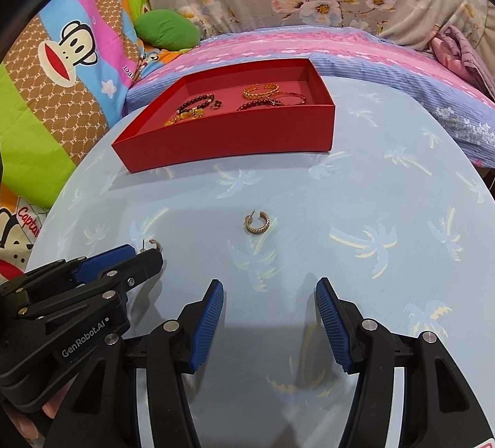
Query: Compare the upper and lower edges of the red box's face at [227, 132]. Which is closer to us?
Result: Upper.
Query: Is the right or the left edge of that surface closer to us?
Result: Right.
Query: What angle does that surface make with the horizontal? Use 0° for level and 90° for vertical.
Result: 88°.
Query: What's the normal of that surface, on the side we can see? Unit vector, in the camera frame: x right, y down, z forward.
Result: [-0.10, 0.85, -0.52]
